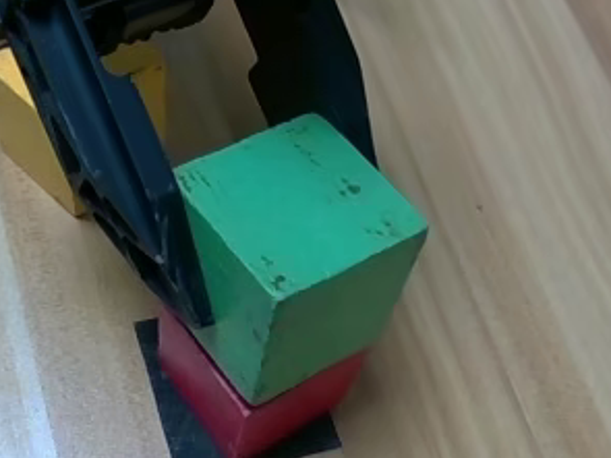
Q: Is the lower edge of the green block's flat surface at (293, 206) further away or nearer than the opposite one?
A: Nearer
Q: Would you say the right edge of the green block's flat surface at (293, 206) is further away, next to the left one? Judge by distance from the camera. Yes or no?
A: Yes
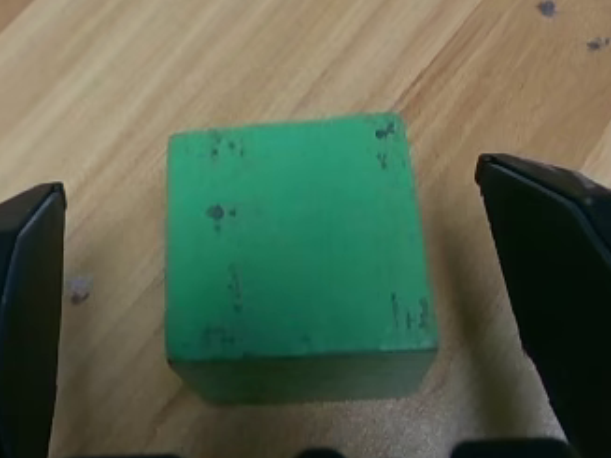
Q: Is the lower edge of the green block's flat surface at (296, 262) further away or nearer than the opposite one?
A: Nearer
